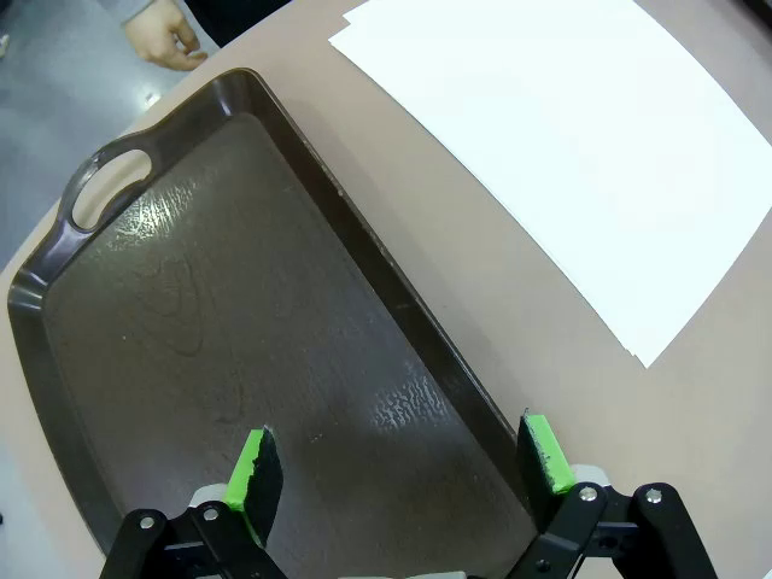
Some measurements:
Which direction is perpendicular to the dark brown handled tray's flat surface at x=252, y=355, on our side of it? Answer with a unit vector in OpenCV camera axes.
[-0.14, -0.15, -0.98]
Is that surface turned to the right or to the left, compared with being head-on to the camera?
To the left
